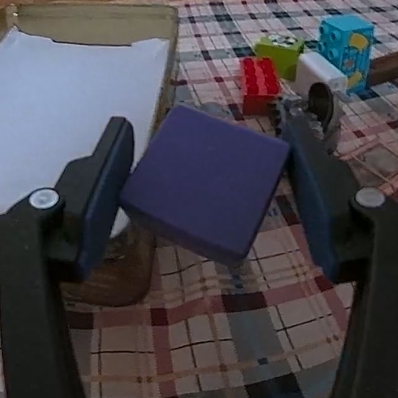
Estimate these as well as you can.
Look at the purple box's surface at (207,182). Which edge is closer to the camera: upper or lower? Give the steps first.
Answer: Normal (right, down, forward): x=-0.05, y=-0.31, z=-0.95
Result: Lower.
